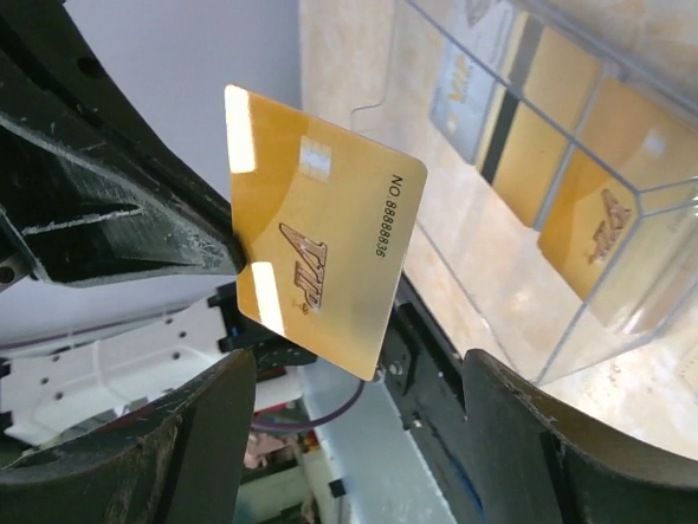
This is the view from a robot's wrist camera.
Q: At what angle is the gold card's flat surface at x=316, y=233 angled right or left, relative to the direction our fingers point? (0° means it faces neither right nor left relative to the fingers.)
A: 28 degrees left.
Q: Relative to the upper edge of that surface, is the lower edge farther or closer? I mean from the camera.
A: Farther.
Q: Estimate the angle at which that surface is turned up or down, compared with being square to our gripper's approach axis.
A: 14 degrees up.
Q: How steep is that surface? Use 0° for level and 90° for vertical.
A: 40 degrees.
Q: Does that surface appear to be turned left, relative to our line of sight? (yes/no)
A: Yes.
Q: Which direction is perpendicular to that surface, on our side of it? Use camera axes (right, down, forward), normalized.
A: [-0.49, 0.48, -0.73]
